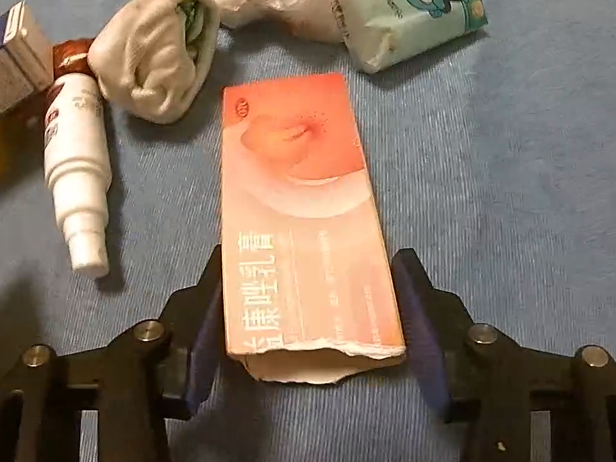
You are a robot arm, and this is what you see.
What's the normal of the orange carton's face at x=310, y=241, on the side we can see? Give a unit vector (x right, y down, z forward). (-0.01, -0.44, -0.90)
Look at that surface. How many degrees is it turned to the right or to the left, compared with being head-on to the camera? 0°
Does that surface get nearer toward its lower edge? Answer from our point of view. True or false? true
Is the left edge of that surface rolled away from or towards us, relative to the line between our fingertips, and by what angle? 0°
